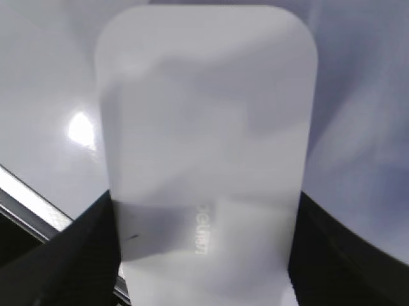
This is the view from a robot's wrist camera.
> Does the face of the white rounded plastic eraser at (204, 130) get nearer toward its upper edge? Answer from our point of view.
Yes
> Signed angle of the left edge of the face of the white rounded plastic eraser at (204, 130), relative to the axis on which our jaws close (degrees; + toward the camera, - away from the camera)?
-5
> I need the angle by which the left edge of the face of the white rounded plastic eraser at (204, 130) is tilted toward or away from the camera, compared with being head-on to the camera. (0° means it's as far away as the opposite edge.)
Away by 4 deg
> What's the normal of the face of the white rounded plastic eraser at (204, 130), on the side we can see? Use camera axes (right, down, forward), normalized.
(-0.07, 0.37, -0.92)
